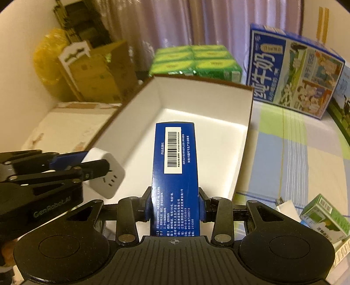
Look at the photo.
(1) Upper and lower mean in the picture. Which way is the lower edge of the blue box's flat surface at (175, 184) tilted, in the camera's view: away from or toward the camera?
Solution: toward
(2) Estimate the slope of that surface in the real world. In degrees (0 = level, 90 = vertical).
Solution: 8 degrees
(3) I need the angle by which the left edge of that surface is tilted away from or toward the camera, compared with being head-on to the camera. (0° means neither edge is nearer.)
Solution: away by 1 degree
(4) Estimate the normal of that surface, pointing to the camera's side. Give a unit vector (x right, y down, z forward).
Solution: (-0.03, -0.53, -0.85)
